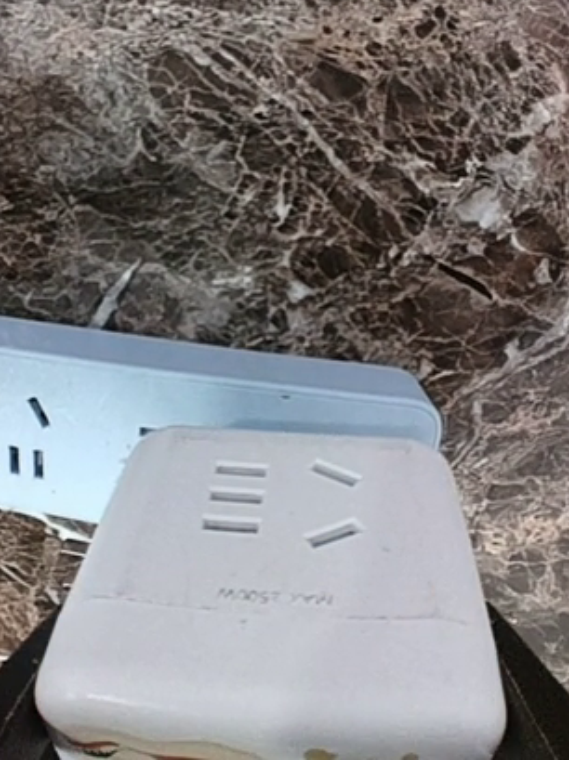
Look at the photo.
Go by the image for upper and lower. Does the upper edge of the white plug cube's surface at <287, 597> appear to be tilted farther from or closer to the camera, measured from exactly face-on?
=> Farther.
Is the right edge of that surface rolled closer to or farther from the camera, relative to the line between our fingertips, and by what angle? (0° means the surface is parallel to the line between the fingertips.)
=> 4° farther.
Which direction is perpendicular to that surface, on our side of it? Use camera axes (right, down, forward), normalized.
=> [0.08, -0.85, -0.52]
